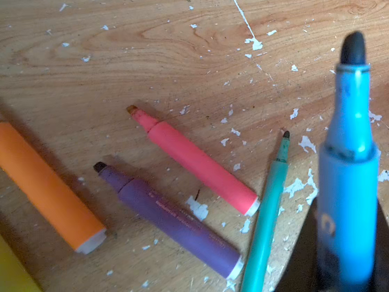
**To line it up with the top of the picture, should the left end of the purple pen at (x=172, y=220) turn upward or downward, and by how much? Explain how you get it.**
Ends: left (x=96, y=163); right (x=240, y=272)
Result: turn it downward by 37°

